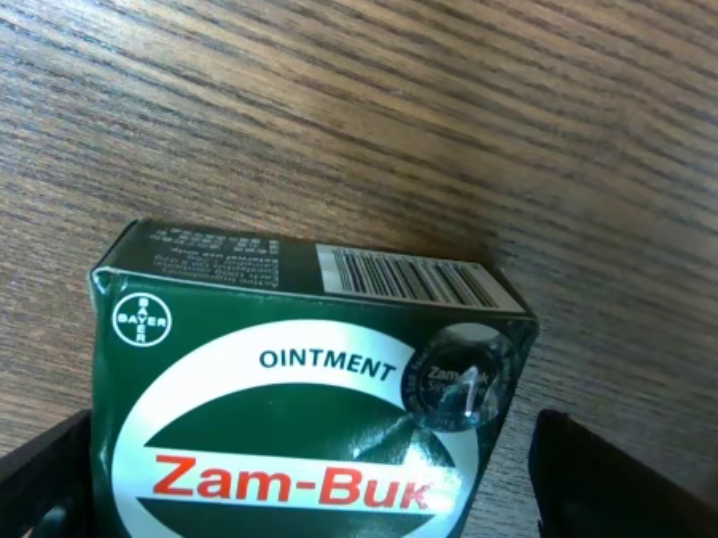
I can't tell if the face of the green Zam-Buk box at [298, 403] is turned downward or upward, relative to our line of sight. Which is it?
Down.
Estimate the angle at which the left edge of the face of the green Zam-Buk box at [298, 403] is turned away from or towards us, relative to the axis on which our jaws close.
Towards by 4 deg.
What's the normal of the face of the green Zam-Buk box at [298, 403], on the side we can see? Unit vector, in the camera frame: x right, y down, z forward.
(0.13, 0.26, -0.96)
